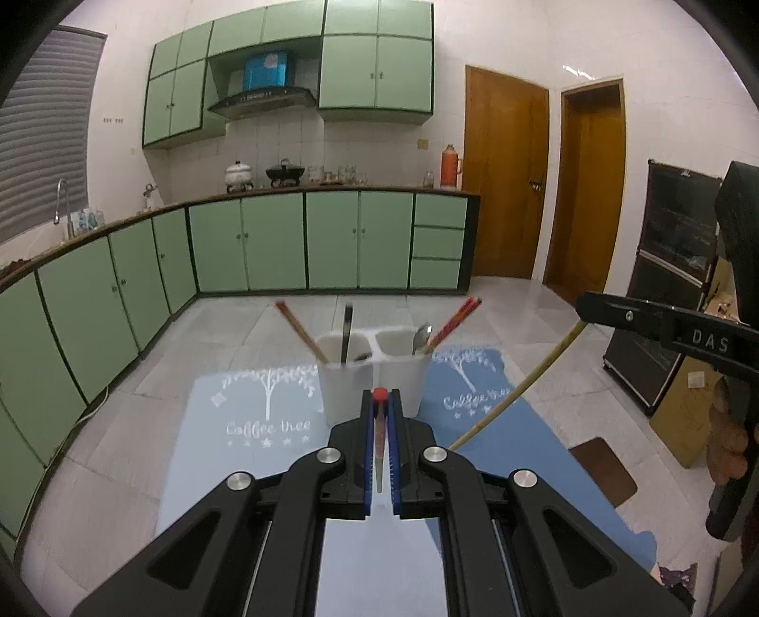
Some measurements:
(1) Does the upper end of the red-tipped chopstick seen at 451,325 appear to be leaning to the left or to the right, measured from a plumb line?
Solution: Right
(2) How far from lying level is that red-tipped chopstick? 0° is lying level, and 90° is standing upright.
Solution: 60°
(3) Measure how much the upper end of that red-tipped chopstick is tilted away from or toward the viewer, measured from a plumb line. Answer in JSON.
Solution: {"direction": "toward", "degrees": 8}
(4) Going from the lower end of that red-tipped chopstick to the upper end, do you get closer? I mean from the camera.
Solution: Yes
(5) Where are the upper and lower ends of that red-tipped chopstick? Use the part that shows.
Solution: 478,297 and 422,354
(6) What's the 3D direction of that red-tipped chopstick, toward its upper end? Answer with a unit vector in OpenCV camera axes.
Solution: (0.47, -0.65, -0.60)
